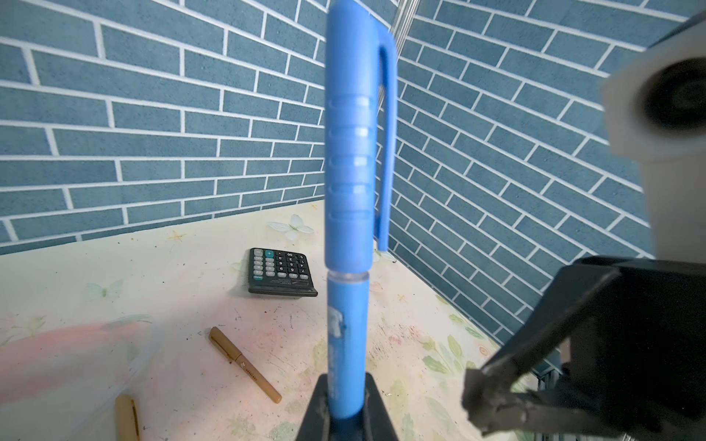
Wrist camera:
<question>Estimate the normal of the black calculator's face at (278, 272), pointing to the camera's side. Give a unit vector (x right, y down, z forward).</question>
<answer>(0.35, -0.86, -0.38)</answer>
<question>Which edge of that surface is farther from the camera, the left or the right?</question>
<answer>right</answer>
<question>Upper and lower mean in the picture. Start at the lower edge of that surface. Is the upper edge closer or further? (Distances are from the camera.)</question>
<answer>further</answer>
